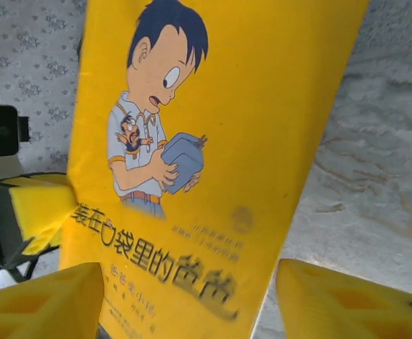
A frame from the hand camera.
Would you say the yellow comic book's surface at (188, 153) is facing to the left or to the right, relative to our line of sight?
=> left
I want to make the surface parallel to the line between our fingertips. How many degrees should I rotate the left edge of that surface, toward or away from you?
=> turn it 37° toward me
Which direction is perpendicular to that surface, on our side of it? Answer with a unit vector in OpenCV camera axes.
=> [-0.55, 0.03, -0.84]
